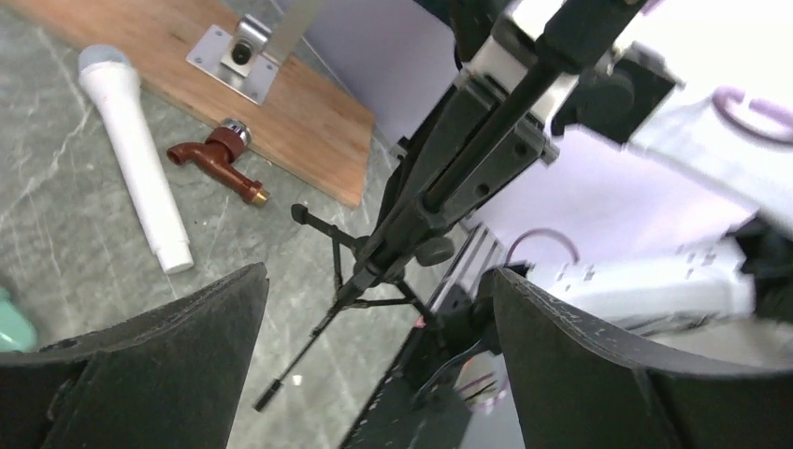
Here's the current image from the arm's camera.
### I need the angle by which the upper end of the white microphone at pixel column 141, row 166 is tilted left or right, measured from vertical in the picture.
20° left

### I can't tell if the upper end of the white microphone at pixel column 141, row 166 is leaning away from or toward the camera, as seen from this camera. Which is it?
away

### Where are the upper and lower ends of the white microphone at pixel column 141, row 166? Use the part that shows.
column 97, row 45 and column 179, row 271

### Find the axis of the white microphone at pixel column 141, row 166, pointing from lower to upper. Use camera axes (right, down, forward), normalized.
(-0.42, -0.89, 0.17)

